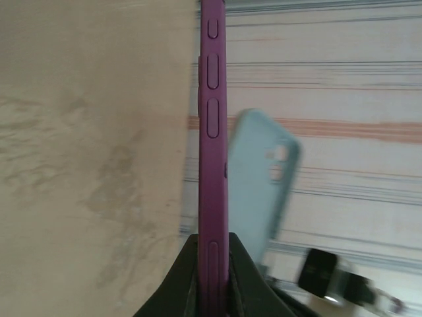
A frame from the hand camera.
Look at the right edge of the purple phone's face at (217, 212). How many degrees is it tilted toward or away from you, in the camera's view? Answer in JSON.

{"direction": "away", "degrees": 9}

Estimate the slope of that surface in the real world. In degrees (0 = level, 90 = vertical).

69 degrees

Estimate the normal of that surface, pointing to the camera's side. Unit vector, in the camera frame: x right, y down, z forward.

[0.13, -0.14, -0.98]

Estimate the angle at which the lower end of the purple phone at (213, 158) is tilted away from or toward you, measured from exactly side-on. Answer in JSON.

{"direction": "toward", "degrees": 12}

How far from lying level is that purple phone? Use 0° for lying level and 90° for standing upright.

7 degrees

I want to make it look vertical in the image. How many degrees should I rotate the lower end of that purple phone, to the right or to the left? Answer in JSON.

{"turn": "none", "degrees": 0}

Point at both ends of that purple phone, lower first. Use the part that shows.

(213, 316) and (212, 0)

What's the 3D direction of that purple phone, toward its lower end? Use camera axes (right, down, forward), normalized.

[0.00, 0.99, -0.15]

